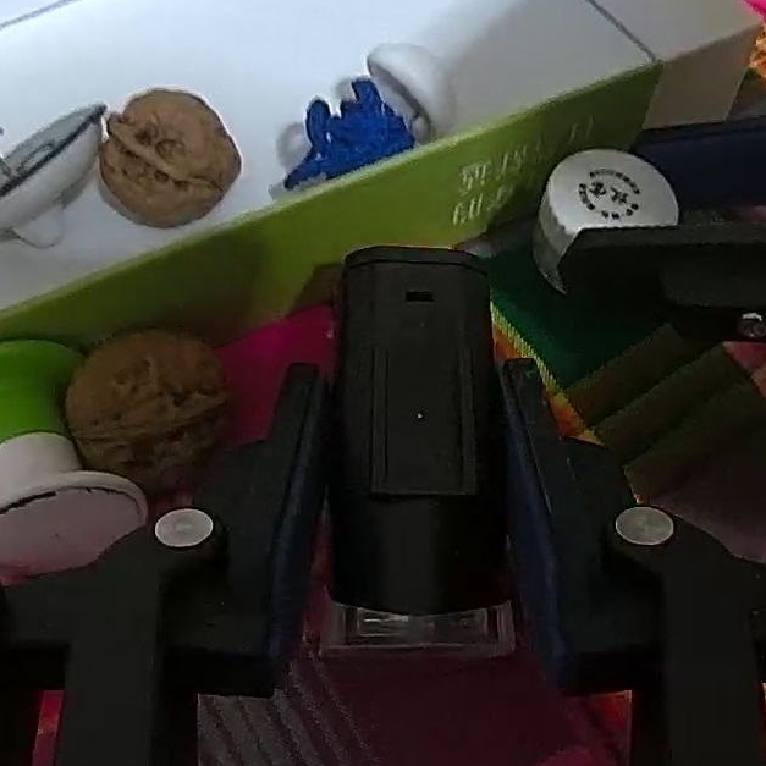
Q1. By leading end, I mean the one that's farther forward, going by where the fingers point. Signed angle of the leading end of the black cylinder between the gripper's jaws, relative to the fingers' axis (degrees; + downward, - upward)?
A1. -36

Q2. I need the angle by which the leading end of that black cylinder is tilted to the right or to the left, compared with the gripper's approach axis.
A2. Right by 1°

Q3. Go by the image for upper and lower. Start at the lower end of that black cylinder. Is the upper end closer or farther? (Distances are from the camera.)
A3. Farther

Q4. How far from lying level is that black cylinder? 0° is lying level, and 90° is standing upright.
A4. 3°

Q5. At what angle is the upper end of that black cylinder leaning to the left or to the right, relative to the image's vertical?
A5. Right by 1°

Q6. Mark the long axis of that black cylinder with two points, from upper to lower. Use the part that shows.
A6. (421,246) and (417,620)

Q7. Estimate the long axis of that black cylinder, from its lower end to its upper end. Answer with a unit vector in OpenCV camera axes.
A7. (0.03, -0.91, 0.41)

